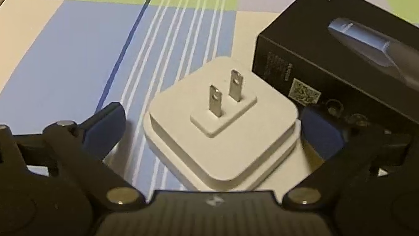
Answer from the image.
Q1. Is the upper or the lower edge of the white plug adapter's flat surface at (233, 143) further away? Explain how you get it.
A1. Normal (right, down, forward): [0.03, -0.53, -0.84]
Result: upper

